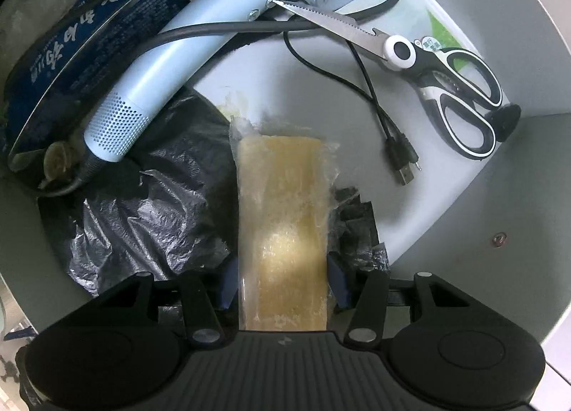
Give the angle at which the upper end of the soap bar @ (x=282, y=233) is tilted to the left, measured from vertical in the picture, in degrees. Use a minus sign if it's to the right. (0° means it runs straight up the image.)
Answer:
2
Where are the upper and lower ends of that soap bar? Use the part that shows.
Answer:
(x=279, y=134) and (x=285, y=331)
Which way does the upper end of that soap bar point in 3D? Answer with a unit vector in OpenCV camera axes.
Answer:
x=-0.03, y=-0.99, z=0.14
